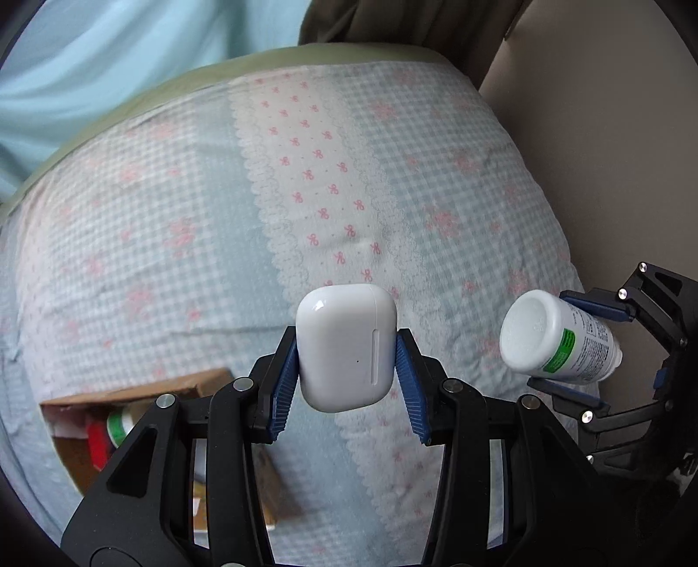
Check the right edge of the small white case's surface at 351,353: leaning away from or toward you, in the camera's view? away from me
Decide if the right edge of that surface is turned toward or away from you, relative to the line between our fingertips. away from me
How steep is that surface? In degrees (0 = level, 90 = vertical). 11 degrees
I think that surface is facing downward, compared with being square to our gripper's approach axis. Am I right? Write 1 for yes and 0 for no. 0
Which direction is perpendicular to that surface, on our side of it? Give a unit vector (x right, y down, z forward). (0.17, 0.07, -0.98)
